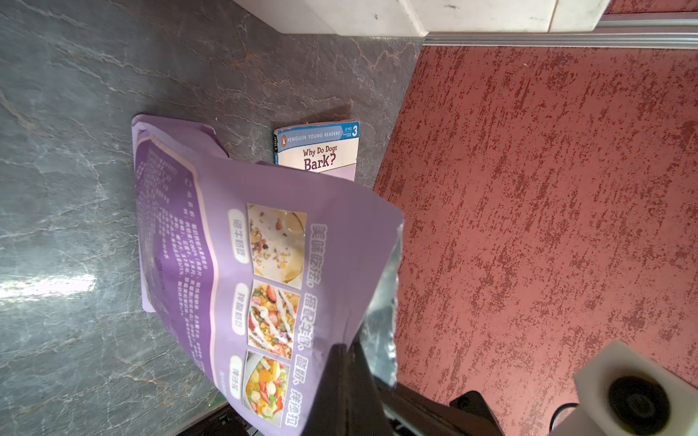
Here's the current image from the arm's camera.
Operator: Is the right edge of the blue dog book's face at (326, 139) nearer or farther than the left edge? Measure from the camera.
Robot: farther
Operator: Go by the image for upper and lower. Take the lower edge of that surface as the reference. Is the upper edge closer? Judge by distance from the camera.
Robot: yes
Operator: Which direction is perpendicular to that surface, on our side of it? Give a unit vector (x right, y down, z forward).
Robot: (0.70, 0.42, -0.58)
